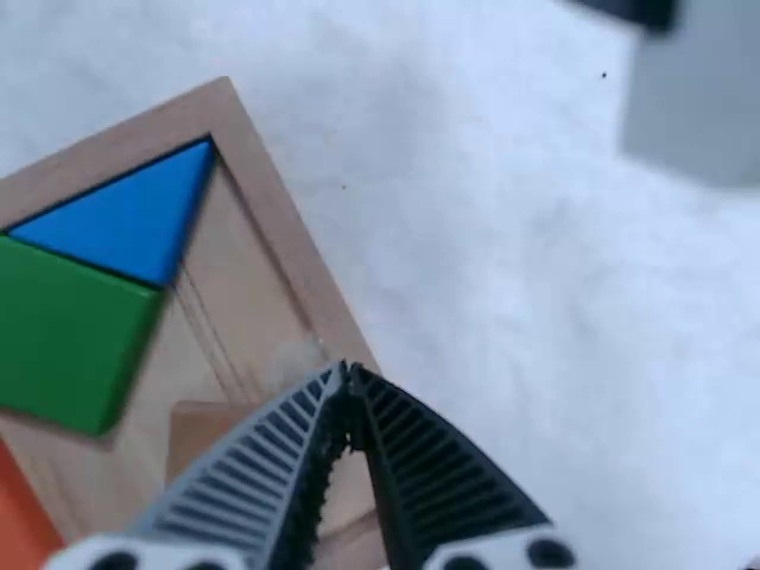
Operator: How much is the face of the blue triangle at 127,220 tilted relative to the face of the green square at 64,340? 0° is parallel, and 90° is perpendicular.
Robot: 6°
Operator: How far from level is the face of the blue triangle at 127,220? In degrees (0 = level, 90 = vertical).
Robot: 2°
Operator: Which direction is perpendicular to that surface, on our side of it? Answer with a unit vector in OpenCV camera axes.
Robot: (0.10, -0.06, -0.99)
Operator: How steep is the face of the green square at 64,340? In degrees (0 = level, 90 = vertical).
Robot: 4°
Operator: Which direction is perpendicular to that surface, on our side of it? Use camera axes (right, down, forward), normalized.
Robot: (0.12, 0.04, -0.99)
